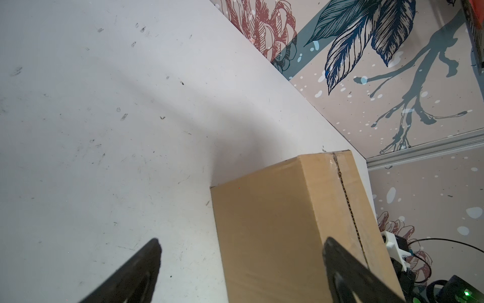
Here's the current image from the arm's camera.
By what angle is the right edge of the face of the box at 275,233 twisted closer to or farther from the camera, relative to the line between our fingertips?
52° closer to the camera.
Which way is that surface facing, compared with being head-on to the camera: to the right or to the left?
To the left.
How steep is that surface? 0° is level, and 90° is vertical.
89°.
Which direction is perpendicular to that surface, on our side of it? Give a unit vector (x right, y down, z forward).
(-0.78, 0.01, -0.62)
